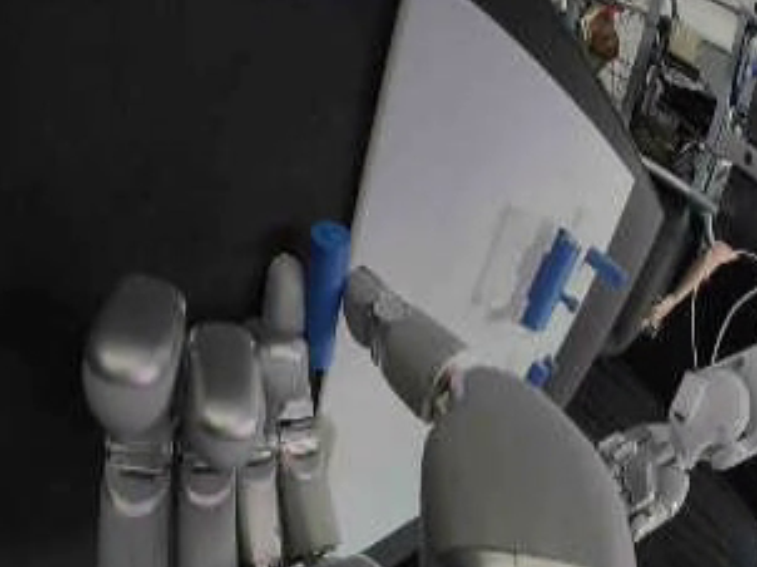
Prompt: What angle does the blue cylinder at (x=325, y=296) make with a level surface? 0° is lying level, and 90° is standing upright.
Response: 6 deg.

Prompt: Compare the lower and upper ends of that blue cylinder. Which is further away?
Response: The lower end.

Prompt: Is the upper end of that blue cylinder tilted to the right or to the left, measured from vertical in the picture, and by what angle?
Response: 6 deg to the right.

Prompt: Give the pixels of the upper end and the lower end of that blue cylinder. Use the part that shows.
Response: (x=334, y=221) and (x=317, y=370)

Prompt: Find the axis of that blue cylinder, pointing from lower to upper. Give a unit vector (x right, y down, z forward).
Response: (0.21, -0.81, -0.55)

